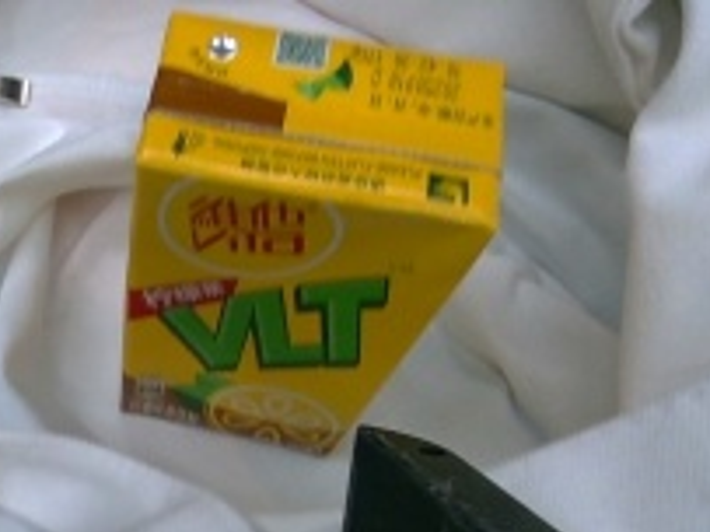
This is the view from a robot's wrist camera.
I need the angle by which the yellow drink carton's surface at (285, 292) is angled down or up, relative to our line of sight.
53° down
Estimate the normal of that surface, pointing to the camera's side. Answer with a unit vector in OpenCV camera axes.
(-0.07, 0.77, -0.63)
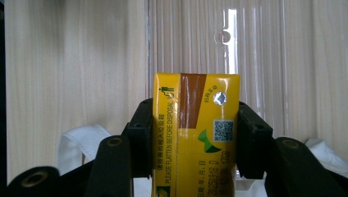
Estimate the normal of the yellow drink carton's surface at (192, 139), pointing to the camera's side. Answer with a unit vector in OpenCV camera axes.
(0.00, -0.02, -1.00)
